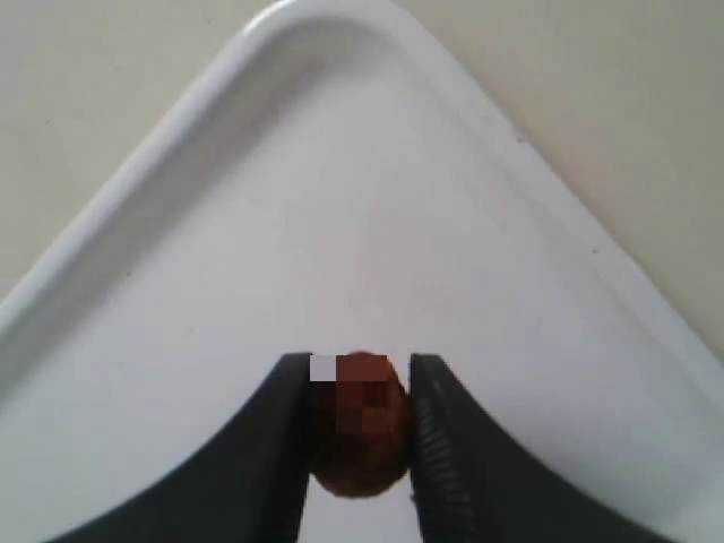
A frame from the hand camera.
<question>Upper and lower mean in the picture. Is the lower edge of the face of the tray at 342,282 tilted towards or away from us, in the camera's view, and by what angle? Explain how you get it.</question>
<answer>Normal (right, down, forward): (-0.17, 0.34, -0.93)
Result: away from us by 21°</answer>
